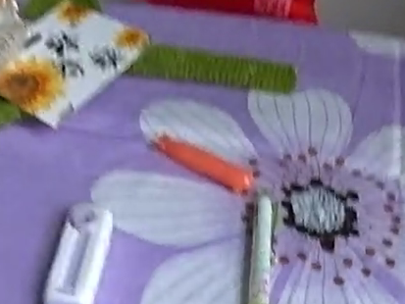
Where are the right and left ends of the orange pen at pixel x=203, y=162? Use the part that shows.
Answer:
x=252, y=187 and x=153, y=138
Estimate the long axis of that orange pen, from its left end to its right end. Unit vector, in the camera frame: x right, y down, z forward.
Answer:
x=0.83, y=0.40, z=-0.40
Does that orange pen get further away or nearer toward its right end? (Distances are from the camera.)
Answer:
nearer
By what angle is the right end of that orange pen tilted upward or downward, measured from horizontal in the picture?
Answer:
downward by 26°
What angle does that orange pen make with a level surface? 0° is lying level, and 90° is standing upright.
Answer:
0°
